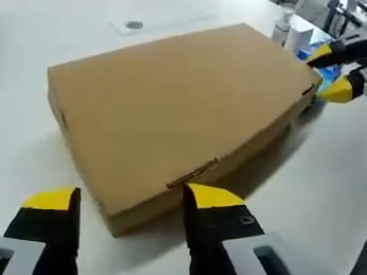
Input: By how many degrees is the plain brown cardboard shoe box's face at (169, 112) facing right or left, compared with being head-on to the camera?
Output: Right by 12°.
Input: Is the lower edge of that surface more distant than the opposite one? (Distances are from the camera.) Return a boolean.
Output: False
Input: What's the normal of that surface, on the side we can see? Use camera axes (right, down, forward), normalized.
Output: [0.21, -0.57, -0.79]
